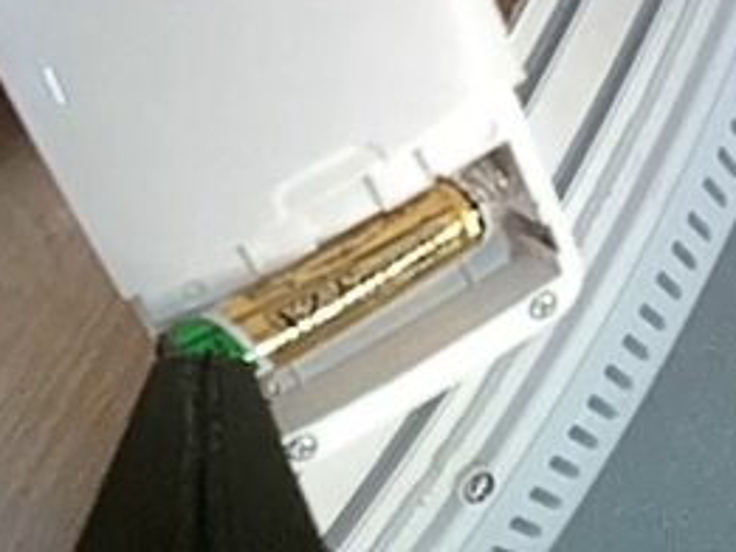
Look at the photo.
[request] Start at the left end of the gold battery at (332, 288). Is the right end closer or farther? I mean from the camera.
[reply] farther
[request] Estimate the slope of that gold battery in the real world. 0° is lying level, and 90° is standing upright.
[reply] 6 degrees
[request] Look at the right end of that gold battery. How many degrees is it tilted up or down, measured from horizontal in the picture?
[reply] up by 28 degrees
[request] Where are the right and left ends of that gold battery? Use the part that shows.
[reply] (477, 205) and (182, 365)
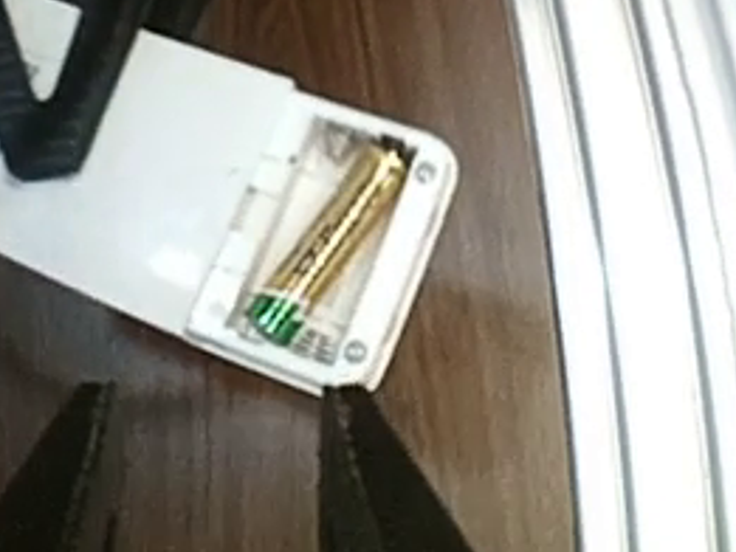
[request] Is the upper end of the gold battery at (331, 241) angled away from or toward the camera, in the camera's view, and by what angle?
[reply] away by 6 degrees
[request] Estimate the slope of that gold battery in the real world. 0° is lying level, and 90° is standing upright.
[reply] 1 degree
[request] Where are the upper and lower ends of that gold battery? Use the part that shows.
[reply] (399, 147) and (261, 334)
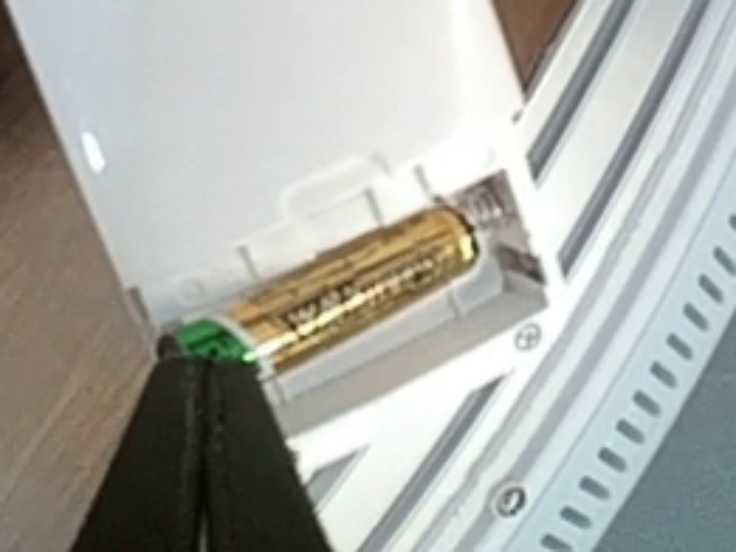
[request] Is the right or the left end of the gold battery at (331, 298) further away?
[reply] right
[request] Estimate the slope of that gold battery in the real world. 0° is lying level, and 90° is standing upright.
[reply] 0 degrees
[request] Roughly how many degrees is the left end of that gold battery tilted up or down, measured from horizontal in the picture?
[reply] down by 26 degrees
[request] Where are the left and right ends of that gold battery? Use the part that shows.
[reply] (188, 363) and (471, 227)
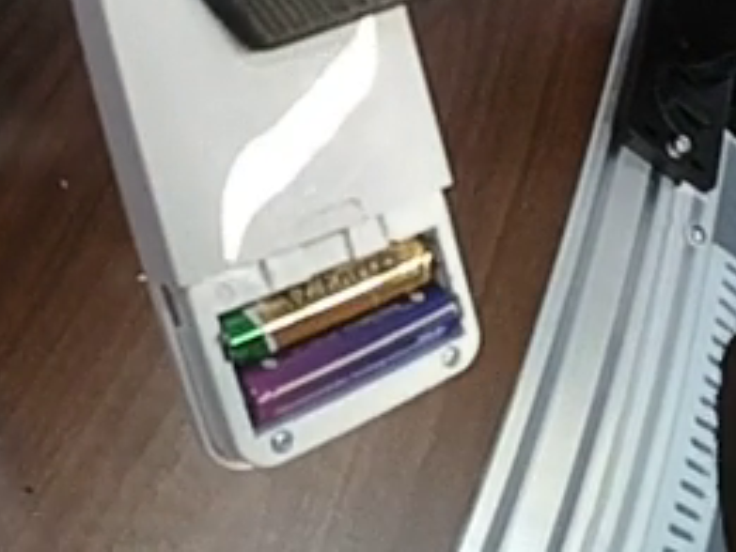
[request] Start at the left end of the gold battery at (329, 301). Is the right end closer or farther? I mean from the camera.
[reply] farther
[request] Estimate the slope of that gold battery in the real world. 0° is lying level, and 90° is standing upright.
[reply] 4 degrees
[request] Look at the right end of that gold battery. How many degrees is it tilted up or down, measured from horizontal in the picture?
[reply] up by 24 degrees
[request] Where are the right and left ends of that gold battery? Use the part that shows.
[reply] (434, 252) and (223, 346)
